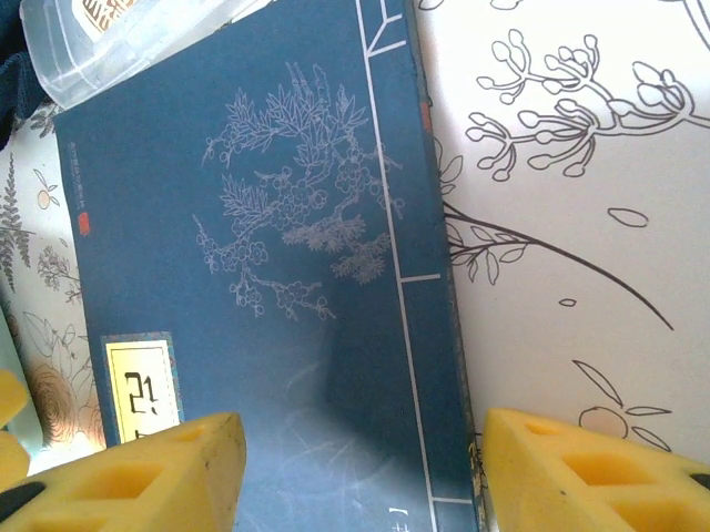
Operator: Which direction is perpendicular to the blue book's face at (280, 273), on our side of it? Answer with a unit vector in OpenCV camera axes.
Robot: [-0.46, 0.09, -0.88]
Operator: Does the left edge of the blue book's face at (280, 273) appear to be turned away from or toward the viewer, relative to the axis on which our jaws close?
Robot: away
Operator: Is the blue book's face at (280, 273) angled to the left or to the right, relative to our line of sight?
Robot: left
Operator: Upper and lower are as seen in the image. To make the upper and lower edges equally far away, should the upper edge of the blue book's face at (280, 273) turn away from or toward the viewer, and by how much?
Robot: turn it away from the viewer by 8 degrees
